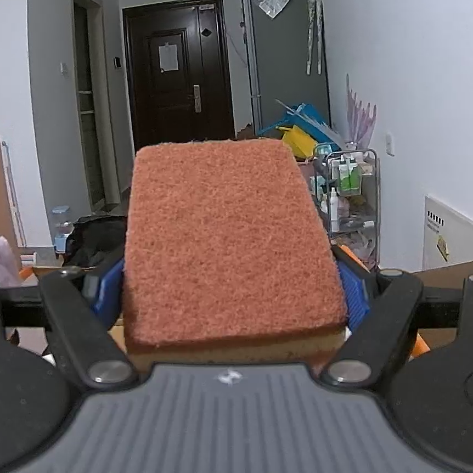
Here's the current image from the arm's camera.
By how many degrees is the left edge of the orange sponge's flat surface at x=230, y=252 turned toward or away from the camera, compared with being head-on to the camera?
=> 0 degrees
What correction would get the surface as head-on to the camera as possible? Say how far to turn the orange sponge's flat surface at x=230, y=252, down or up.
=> Turn it 39 degrees down
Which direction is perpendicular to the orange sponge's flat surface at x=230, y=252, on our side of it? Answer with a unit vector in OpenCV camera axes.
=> x=0.02, y=-0.66, z=-0.75
